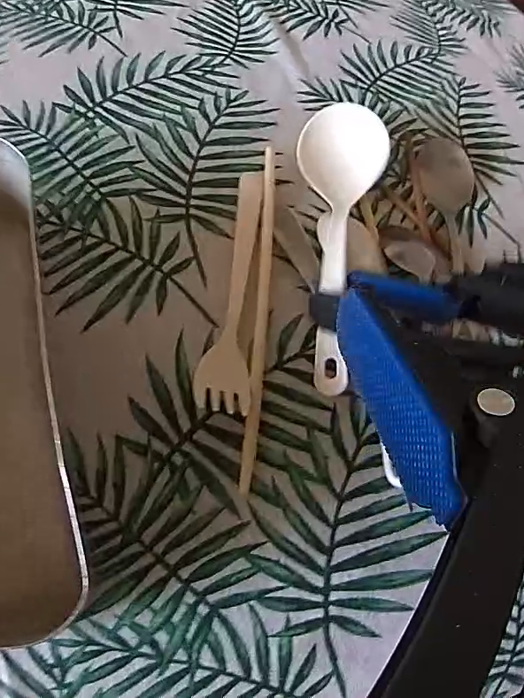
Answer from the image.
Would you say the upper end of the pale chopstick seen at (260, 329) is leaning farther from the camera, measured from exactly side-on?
yes
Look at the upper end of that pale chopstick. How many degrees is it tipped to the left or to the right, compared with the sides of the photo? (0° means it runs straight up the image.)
4° to the right
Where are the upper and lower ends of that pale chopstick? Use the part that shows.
(270, 145) and (242, 510)
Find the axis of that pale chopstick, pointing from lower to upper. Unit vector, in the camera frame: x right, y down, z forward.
(0.06, -0.92, 0.40)
